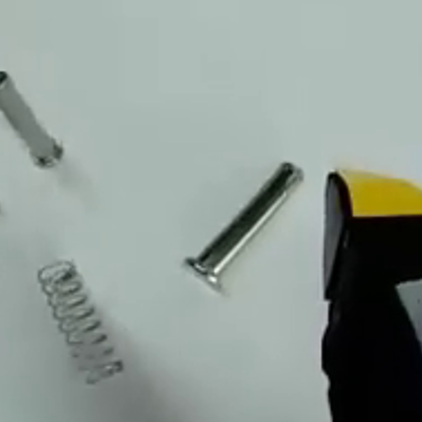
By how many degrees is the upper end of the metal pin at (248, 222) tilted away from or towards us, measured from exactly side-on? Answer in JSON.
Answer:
{"direction": "away", "degrees": 17}
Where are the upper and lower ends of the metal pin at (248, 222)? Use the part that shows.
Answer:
(295, 166) and (197, 276)
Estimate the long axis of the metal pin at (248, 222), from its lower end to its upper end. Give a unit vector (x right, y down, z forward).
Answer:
x=0.65, y=-0.71, z=0.26
